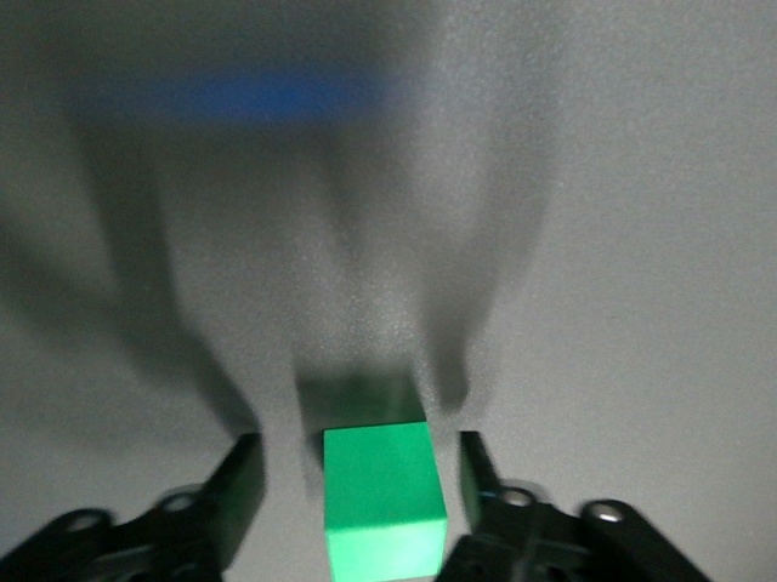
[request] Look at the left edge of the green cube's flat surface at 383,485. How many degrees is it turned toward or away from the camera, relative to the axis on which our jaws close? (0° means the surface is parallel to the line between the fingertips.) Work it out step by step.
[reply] Normal (right, down, forward): x=0.00, y=-0.79, z=-0.61
Line between the fingertips: x=1.00, y=-0.02, z=-0.01
Result: 1° toward
